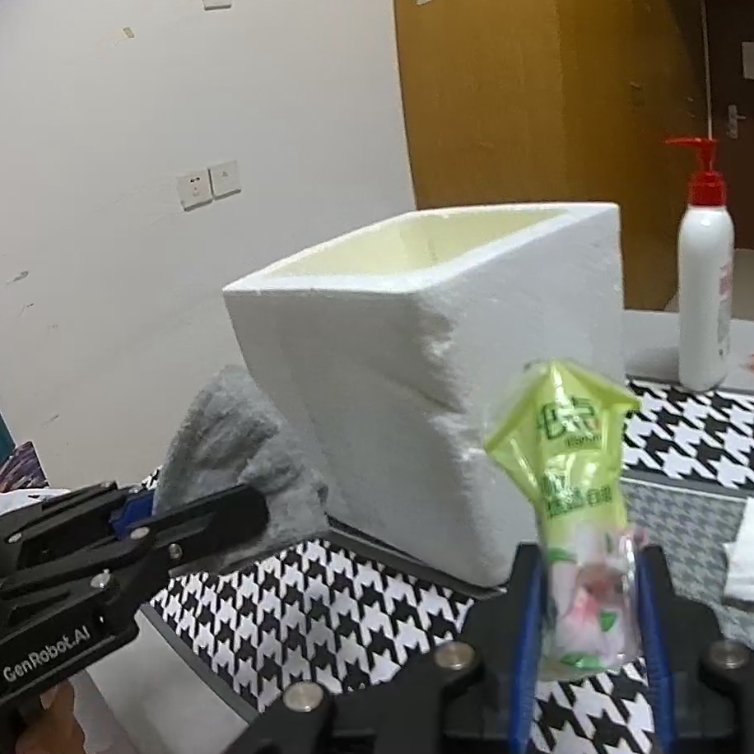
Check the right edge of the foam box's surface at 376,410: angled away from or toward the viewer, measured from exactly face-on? Toward
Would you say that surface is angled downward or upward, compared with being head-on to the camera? Down
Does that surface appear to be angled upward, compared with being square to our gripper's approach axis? No
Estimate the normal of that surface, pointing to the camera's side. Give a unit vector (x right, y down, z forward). (-0.69, 0.46, -0.56)
